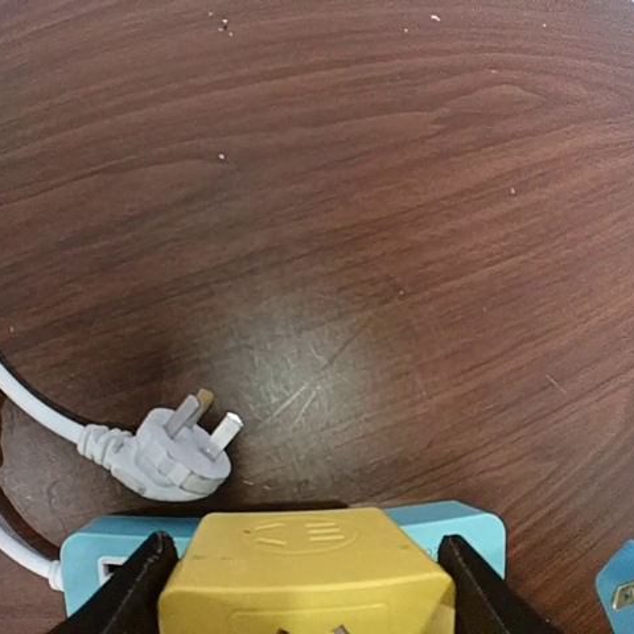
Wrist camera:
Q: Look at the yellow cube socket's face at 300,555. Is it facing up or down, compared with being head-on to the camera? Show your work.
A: Normal (right, down, forward): (-0.01, -0.99, 0.14)
Result: Up.
